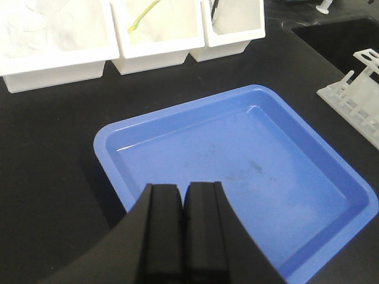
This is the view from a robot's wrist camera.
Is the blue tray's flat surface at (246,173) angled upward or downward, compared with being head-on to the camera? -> up
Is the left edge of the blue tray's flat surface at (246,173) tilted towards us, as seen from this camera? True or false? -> true
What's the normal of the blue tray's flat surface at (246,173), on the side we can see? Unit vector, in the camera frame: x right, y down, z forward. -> (0.28, -0.61, -0.74)
